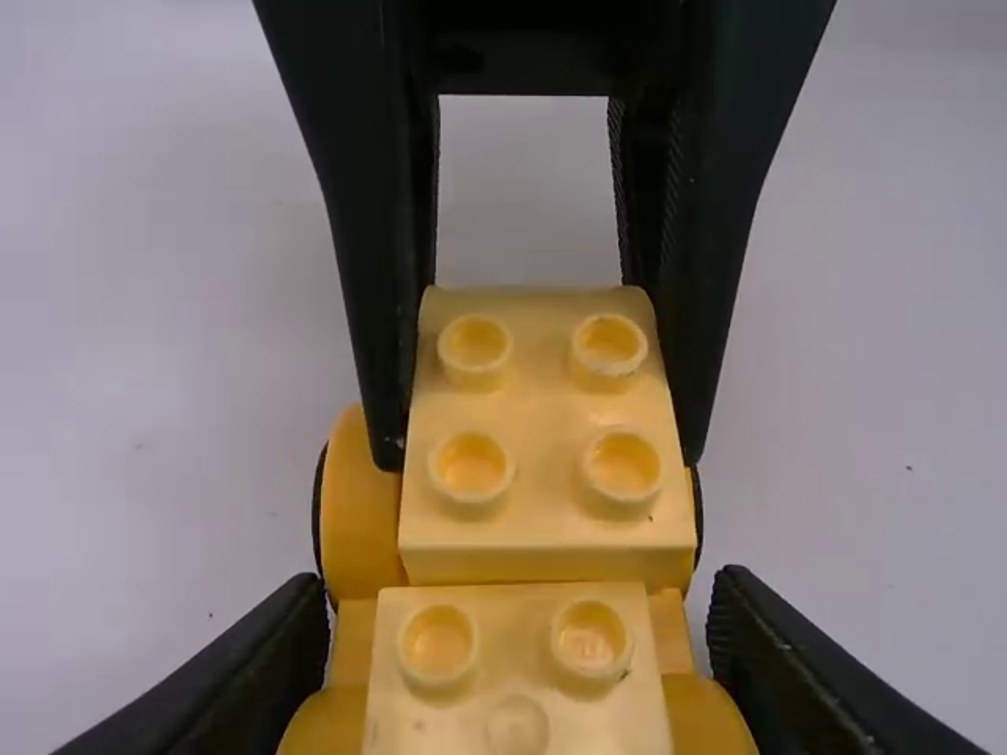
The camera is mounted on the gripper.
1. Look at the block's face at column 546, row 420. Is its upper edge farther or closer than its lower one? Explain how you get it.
Normal (right, down, forward): [-0.03, -0.53, -0.85]
Result: Farther
